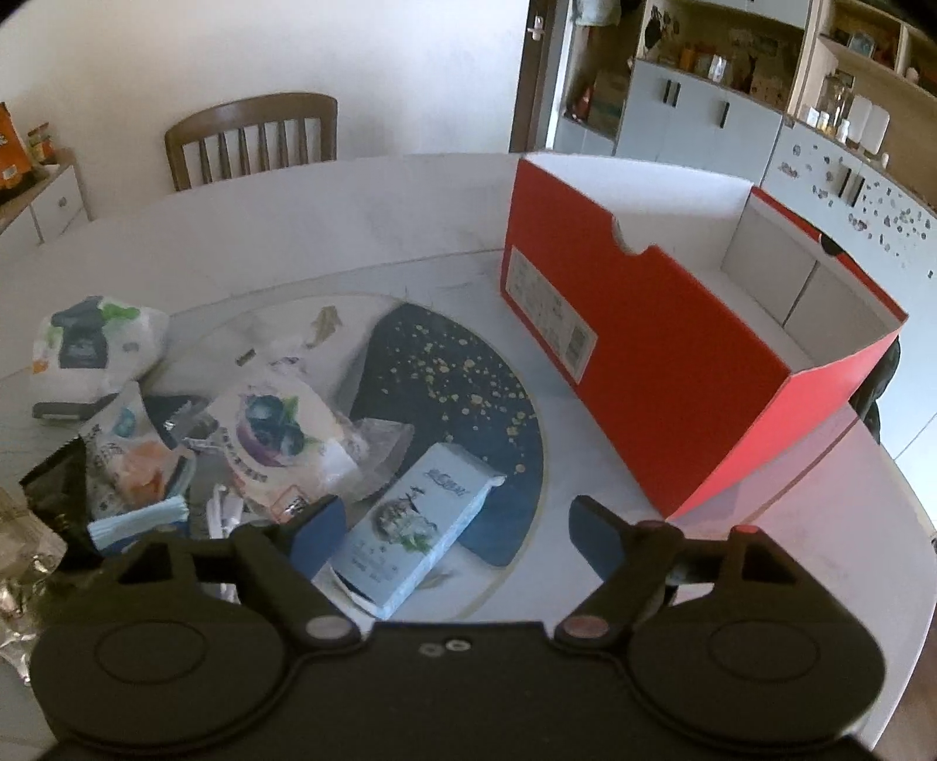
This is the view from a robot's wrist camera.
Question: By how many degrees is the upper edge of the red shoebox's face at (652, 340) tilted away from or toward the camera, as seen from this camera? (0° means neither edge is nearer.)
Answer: Toward by 12 degrees

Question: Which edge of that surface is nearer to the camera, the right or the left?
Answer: Right

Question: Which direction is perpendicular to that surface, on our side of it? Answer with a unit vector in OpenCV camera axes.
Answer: x=-0.91, y=0.21, z=-0.35

